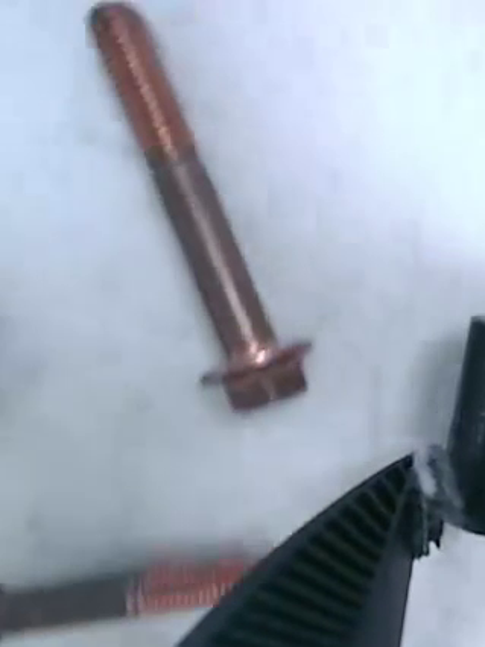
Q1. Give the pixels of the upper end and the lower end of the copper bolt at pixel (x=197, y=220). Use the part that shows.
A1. (x=108, y=3) and (x=275, y=403)

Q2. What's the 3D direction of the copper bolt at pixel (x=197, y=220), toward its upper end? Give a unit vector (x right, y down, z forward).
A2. (-0.36, -0.93, 0.10)

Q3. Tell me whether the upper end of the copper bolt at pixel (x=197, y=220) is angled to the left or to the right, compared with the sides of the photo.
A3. left

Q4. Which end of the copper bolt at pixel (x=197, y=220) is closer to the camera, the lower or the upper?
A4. lower

